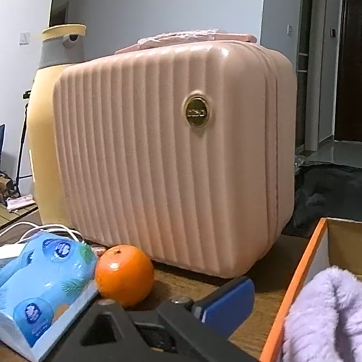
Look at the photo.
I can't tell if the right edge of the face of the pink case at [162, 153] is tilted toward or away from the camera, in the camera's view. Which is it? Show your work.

Normal (right, down, forward): x=-0.59, y=0.30, z=-0.75
Result: Toward

